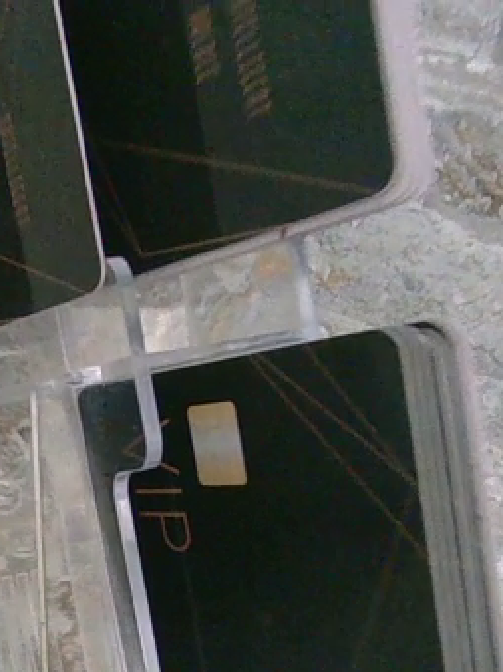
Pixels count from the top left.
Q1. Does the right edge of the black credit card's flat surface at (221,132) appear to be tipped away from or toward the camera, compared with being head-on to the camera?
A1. Toward

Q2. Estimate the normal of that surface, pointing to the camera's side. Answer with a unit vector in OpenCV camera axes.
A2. [-0.61, 0.14, -0.78]

